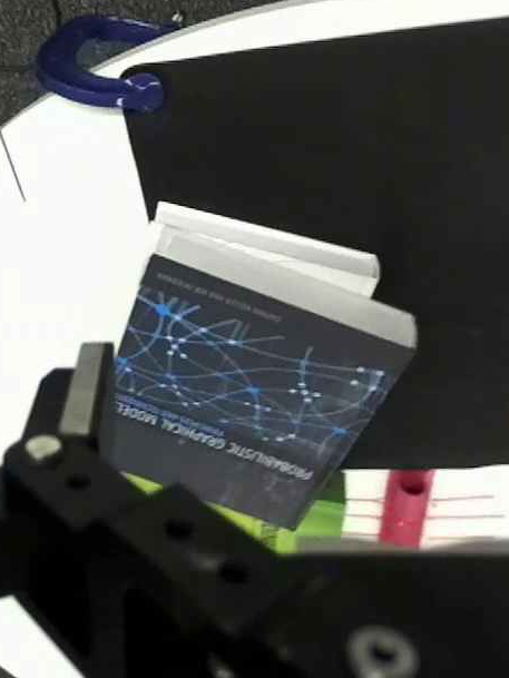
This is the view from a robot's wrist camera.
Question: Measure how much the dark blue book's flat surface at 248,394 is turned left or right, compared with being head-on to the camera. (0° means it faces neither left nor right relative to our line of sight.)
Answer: 7° left.

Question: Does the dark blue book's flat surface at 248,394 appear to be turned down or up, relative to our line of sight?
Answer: Down.

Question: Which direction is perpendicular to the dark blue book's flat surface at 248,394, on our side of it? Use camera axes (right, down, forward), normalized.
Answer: [-0.08, 0.61, -0.79]

